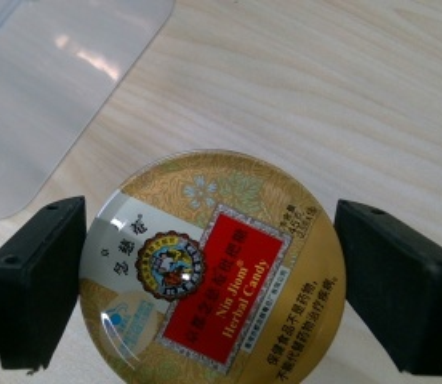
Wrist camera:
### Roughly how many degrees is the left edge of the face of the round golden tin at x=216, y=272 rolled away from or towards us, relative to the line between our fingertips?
3 deg away

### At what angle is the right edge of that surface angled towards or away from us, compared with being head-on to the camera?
5 deg away

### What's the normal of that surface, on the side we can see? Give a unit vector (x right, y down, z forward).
x=0.09, y=-0.03, z=-1.00

